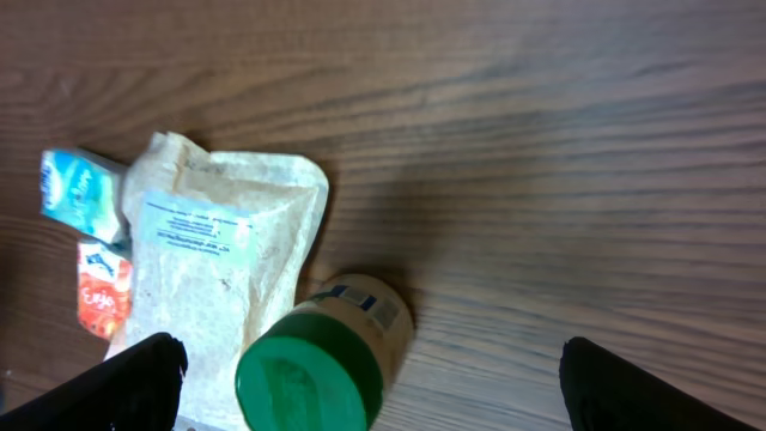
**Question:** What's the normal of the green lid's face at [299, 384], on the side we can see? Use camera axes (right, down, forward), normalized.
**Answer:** [-0.31, 0.18, -0.93]

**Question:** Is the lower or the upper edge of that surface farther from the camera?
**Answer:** lower

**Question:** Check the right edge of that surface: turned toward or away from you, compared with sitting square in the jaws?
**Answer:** toward

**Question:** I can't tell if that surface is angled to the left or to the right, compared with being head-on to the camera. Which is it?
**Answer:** left

